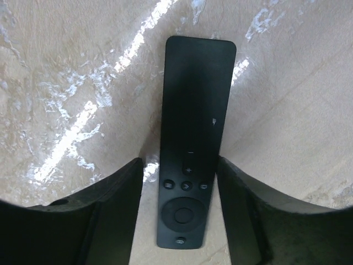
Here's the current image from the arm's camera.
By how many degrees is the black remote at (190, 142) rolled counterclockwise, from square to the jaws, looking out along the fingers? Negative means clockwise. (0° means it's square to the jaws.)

-6

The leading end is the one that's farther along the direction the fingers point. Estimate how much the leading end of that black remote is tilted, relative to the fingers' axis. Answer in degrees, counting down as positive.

-60

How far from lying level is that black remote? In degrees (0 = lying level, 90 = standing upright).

1°

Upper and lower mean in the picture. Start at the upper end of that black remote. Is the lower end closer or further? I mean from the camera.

further

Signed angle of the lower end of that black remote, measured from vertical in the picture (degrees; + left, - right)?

6

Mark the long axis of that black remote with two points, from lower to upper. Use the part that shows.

(178, 249) and (201, 38)

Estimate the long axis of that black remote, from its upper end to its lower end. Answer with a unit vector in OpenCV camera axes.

[-0.08, 0.94, 0.33]

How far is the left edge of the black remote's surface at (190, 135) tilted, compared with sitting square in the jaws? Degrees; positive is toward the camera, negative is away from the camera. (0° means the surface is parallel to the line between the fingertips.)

2

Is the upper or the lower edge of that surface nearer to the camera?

the upper edge

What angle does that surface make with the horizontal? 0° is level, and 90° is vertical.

2°

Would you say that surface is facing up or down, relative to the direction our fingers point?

up

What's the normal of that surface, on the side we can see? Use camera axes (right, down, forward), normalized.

[0.01, 0.34, -0.94]

